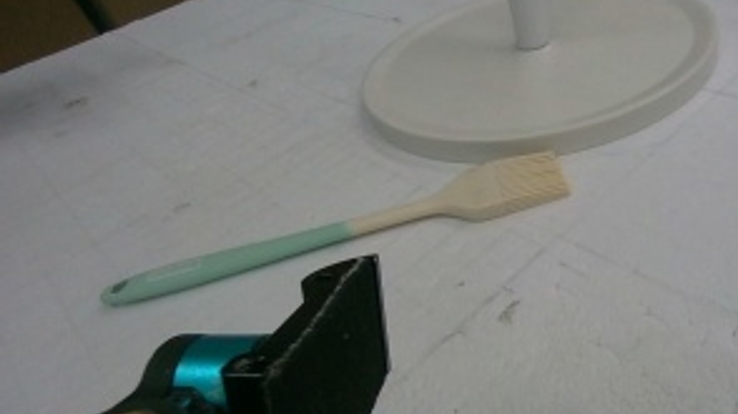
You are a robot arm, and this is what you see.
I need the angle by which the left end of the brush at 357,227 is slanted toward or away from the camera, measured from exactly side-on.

Away by 15 degrees.

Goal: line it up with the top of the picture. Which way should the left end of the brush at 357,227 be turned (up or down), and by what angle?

Turn it up by 15 degrees.

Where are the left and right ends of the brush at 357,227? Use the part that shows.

100,297 and 563,171

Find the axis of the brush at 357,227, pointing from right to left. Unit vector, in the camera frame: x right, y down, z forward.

[-0.94, 0.28, 0.20]

